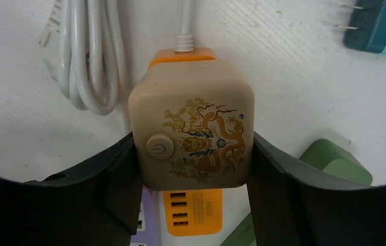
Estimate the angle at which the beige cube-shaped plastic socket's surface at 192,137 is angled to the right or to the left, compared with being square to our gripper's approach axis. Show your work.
Normal (right, down, forward): x=0.00, y=0.39, z=-0.92
Fingers: x=0.01, y=-0.81, z=0.58
Result: 1° right
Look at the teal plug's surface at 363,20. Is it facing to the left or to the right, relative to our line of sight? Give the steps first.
Normal (right, down, forward): x=-0.99, y=-0.07, z=-0.10
Result: Left
